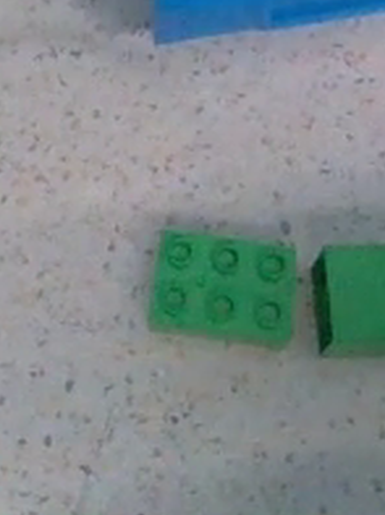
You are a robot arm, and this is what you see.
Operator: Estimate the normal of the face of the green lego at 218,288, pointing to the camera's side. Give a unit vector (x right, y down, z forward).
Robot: (0.04, -0.19, -0.98)
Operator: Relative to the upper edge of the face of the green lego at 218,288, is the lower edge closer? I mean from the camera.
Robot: Yes
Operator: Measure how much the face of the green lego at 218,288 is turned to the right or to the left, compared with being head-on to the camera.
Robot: Right by 4°
